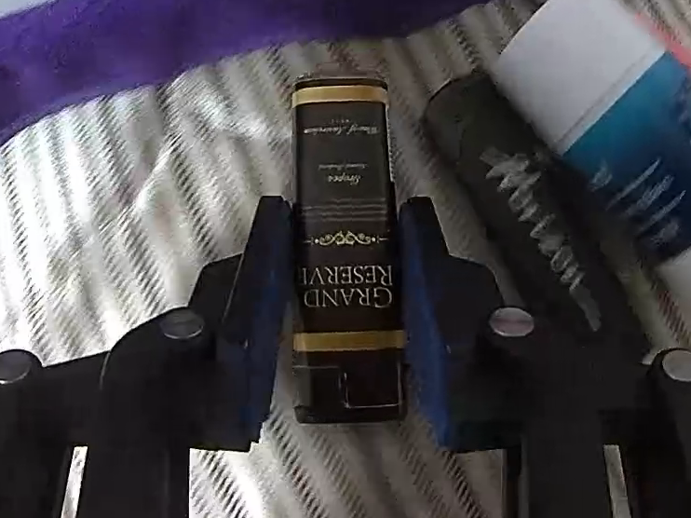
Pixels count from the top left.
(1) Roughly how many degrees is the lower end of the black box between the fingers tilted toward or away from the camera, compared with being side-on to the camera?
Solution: 5° toward
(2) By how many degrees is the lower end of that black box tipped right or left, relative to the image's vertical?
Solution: 4° right
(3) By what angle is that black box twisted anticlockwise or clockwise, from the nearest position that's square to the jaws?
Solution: 5° anticlockwise
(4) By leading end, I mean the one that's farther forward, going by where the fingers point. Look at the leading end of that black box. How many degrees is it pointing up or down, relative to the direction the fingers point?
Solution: 52° up
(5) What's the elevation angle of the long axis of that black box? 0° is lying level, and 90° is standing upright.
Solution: 4°
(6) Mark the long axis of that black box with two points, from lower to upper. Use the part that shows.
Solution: x=357, y=424 and x=332, y=76
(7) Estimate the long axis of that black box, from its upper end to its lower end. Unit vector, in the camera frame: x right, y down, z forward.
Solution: [0.07, 1.00, -0.06]
